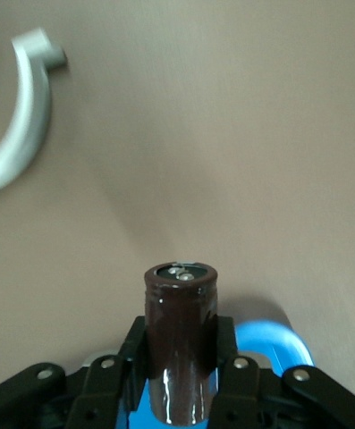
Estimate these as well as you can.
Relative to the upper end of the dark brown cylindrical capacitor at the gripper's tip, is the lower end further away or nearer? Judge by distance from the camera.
further away
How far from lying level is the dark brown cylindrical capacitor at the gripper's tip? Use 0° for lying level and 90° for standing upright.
5 degrees
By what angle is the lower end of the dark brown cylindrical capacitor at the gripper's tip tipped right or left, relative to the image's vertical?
right by 1 degree
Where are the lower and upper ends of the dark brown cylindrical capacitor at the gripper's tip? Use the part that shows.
183,426 and 182,262
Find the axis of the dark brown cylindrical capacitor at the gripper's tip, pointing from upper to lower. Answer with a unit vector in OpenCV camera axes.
x=0.01, y=0.99, z=0.15
